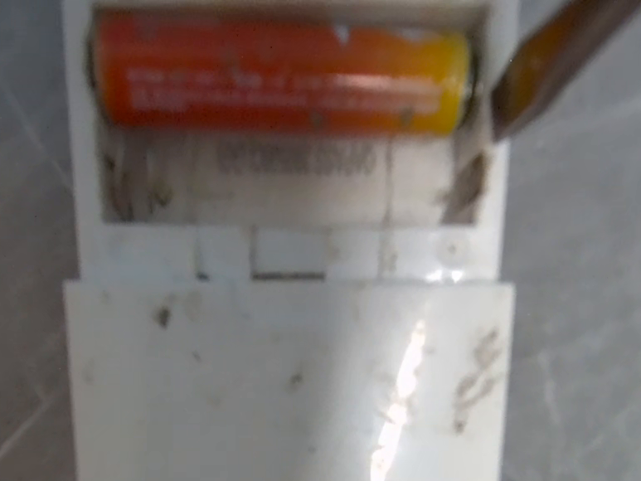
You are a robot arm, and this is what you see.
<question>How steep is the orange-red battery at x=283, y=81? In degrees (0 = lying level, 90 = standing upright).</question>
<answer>21°</answer>
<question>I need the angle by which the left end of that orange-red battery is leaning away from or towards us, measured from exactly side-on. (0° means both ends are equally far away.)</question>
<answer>0°</answer>
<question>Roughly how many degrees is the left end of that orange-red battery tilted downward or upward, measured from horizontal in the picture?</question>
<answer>2° upward</answer>
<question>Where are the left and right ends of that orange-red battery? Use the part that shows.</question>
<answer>x=92, y=76 and x=473, y=87</answer>
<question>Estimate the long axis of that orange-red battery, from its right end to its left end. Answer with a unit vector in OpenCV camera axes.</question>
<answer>(-1.00, -0.03, -0.07)</answer>
